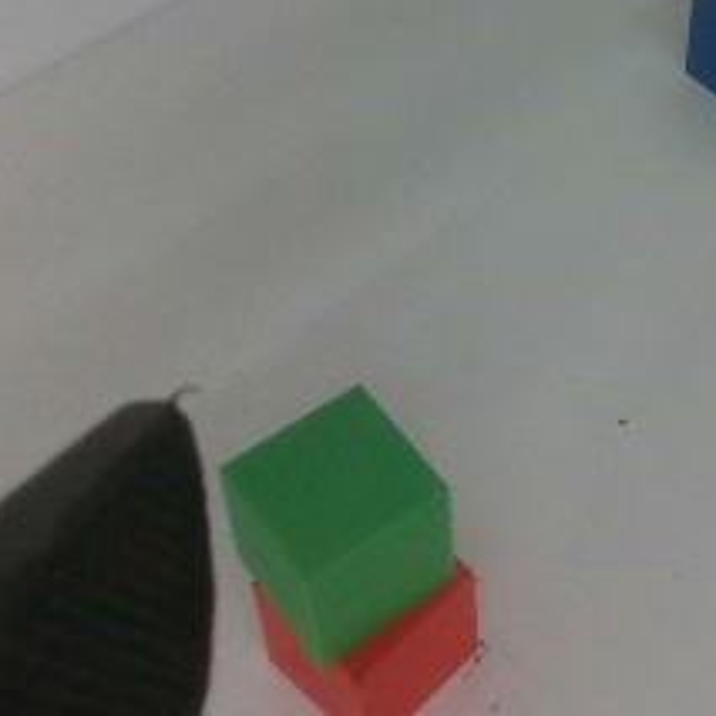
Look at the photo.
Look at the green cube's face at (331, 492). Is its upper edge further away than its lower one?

yes

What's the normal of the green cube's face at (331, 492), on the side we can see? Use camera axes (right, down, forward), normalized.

[-0.08, -0.60, -0.79]

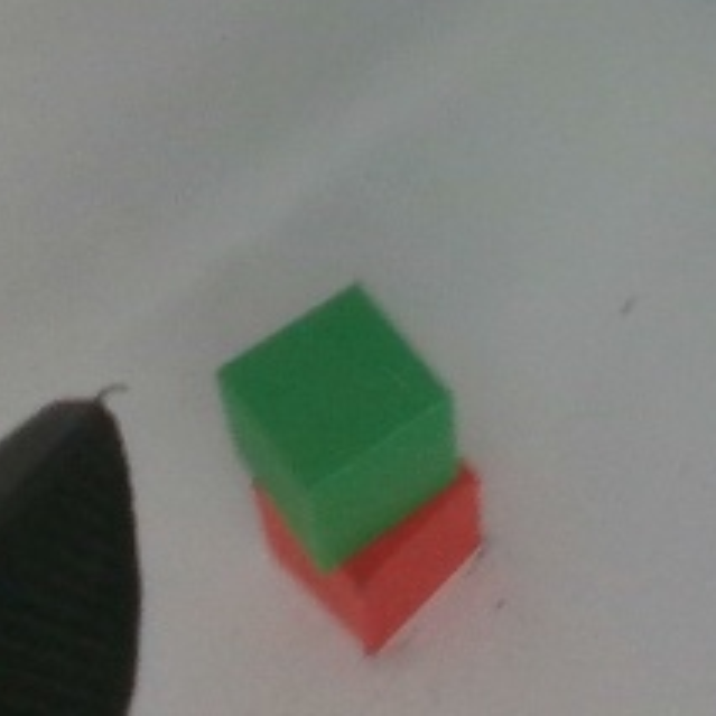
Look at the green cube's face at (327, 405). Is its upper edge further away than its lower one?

yes

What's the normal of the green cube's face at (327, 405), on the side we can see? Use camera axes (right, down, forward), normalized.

[-0.14, -0.46, -0.87]

